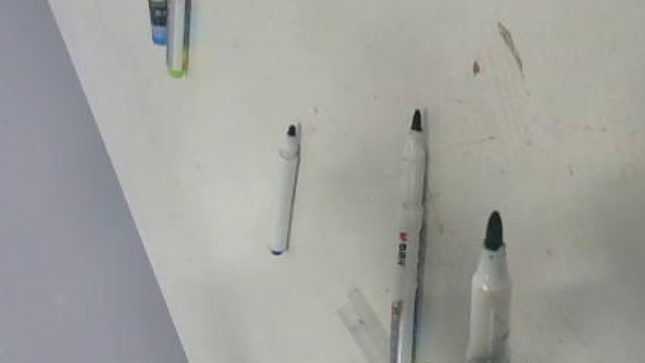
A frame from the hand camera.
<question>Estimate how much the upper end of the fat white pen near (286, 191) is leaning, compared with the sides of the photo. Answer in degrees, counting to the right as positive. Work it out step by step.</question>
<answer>Ends: upper (294, 125); lower (279, 255)
Result: 7</answer>
